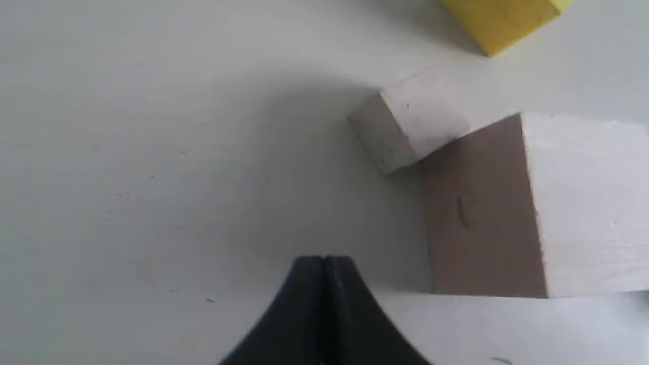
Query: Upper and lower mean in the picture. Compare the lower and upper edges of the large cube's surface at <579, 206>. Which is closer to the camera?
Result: lower
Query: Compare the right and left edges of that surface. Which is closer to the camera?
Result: left
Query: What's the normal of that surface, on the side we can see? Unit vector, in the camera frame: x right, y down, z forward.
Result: [0.37, -0.25, -0.90]
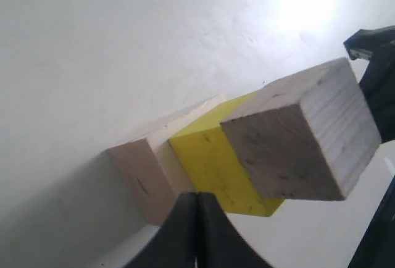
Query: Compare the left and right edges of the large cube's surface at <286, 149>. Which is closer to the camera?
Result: right
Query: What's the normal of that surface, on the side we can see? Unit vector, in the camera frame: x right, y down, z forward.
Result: [-0.70, 0.46, -0.55]
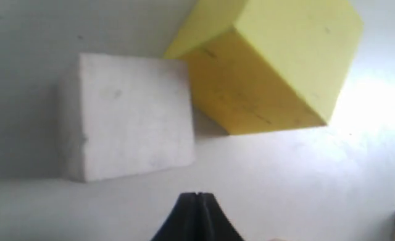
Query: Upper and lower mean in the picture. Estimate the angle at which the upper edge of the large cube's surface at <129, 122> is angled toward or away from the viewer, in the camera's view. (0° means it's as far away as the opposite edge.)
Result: 7° away
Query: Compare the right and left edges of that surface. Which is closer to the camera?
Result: left
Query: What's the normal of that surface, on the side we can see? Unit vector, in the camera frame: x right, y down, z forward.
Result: [0.56, -0.12, -0.82]
